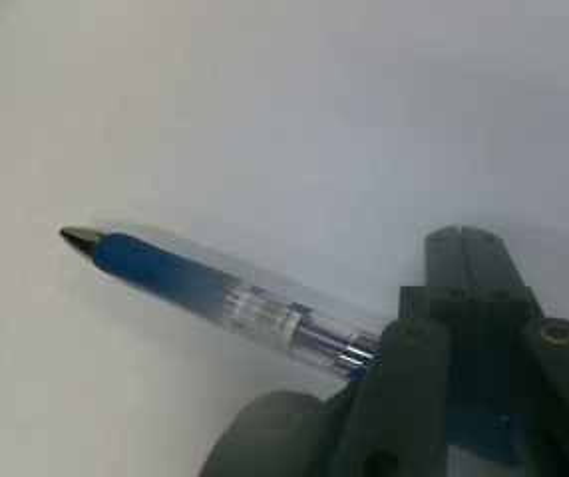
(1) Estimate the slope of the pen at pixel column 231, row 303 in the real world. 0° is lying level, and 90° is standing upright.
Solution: 1 degree
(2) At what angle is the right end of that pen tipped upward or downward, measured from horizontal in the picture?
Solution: 23 degrees downward
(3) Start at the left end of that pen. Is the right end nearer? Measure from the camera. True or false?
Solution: true
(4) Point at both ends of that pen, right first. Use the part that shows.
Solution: column 370, row 360 and column 60, row 231
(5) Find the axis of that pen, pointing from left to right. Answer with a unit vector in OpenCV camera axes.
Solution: [0.84, 0.33, -0.43]
